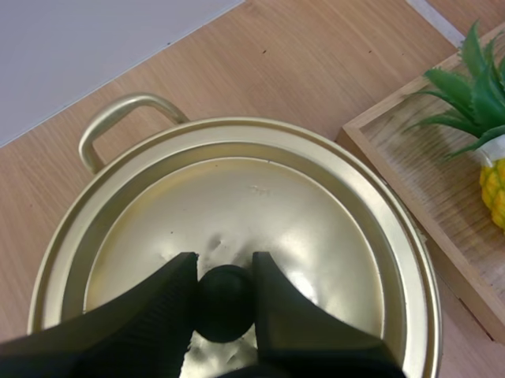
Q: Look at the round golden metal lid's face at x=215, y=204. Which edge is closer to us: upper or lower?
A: Lower.
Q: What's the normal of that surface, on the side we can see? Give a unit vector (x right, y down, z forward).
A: [-0.06, -0.21, -0.98]
